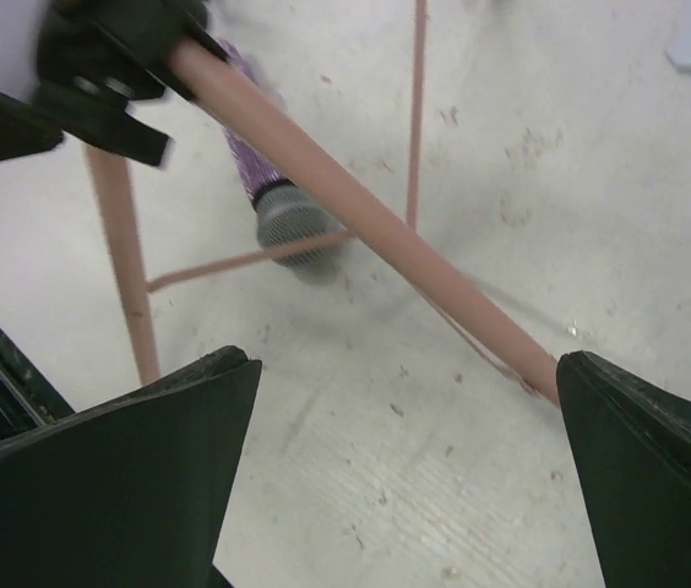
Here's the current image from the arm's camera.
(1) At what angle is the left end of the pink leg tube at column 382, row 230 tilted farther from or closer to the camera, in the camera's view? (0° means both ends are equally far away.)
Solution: closer by 13 degrees
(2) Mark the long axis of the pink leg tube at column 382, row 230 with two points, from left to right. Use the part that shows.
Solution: column 176, row 49 and column 566, row 393
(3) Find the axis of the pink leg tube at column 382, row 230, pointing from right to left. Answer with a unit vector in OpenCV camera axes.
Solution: x=-0.76, y=-0.62, z=-0.21
